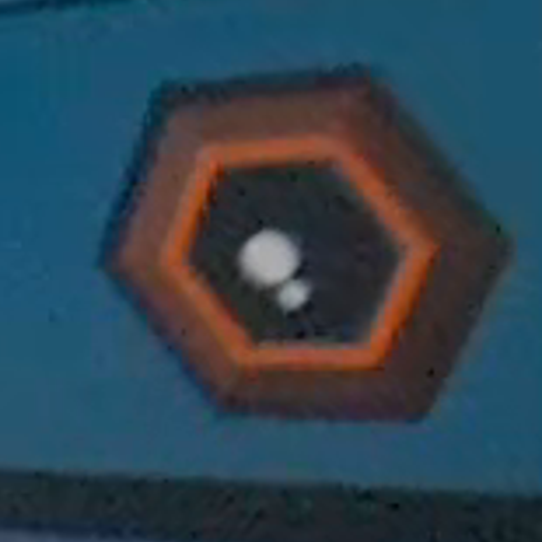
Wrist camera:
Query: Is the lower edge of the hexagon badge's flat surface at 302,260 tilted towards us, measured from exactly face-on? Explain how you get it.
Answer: Normal (right, down, forward): [-0.60, 0.52, -0.61]
Result: Nope.
